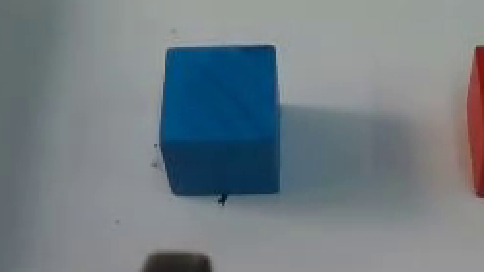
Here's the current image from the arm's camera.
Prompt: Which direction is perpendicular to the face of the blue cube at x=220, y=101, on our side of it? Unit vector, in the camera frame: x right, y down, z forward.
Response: (-0.08, -0.52, -0.85)

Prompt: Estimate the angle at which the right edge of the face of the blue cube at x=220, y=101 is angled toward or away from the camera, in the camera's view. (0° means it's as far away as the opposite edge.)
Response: Toward by 6 degrees

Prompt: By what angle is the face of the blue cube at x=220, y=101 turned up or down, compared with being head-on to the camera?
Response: Up by 33 degrees

